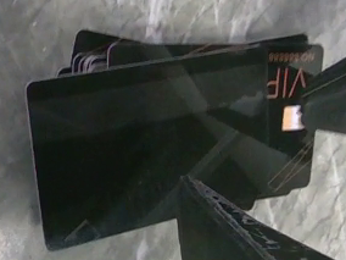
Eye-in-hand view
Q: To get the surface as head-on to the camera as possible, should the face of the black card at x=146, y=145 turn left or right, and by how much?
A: Turn it 30 degrees left
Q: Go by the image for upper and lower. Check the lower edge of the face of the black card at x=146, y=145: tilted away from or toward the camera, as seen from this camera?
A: Away
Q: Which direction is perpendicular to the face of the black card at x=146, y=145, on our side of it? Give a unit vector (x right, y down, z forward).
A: (0.53, 0.20, -0.82)
